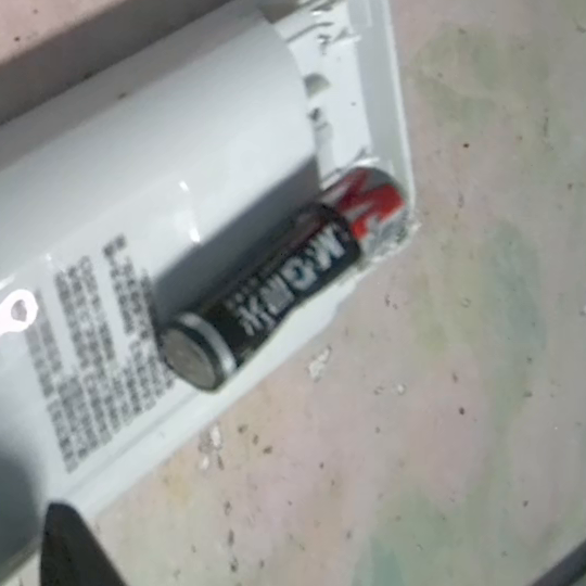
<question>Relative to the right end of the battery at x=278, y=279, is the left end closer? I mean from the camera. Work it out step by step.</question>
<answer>Ends: left x=174, y=372; right x=391, y=179
Axis, right to left (right, down, forward): (-0.55, 0.53, -0.65)
Result: yes</answer>
